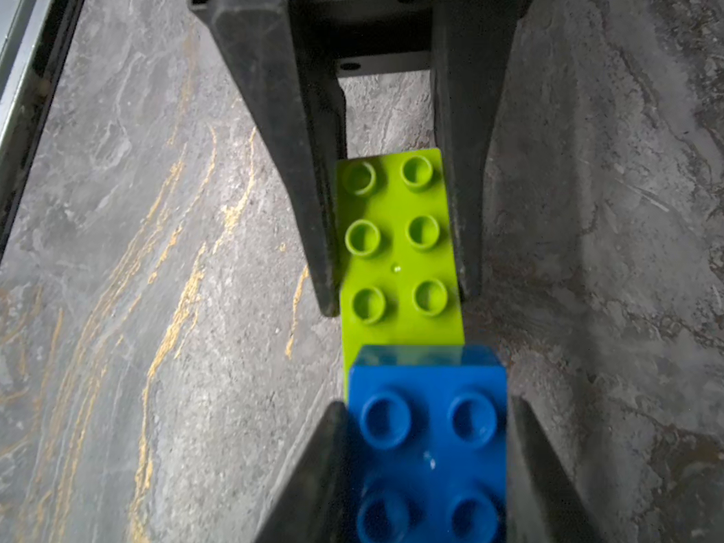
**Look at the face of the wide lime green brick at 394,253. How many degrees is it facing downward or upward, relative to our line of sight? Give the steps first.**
Normal (right, down, forward): (-0.16, 0.00, -0.99)
Result: Upward by 2 degrees

